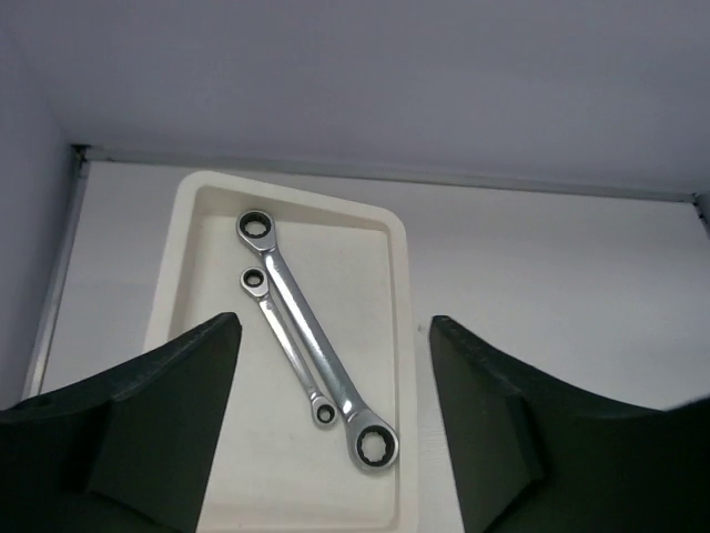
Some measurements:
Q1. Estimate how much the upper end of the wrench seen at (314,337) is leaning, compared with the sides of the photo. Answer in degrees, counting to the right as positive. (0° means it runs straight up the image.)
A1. -28

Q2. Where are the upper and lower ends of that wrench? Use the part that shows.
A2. (248,211) and (384,470)

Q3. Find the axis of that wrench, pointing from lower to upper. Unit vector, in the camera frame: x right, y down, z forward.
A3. (-0.48, -0.86, 0.17)

